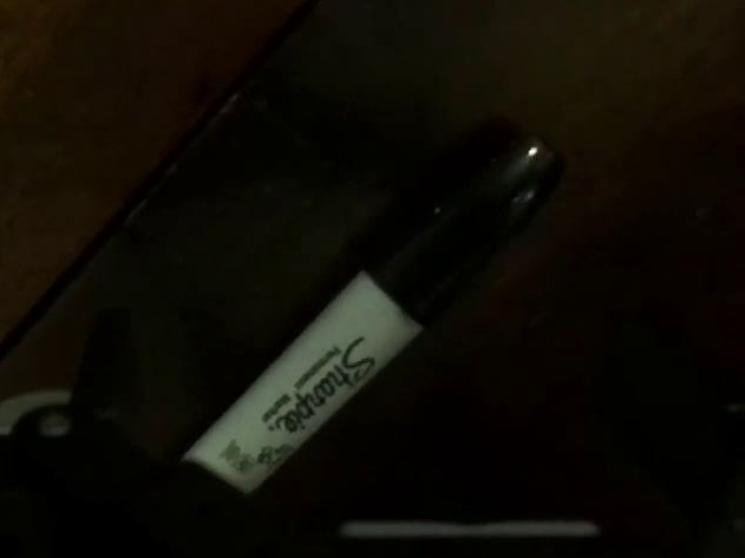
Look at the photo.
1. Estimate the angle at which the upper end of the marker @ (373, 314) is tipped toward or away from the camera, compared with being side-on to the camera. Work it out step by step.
Ends: upper (535, 135); lower (215, 489)
Axis, lower to upper (right, down, forward): (0.66, -0.75, -0.09)
Result: Toward by 7 degrees
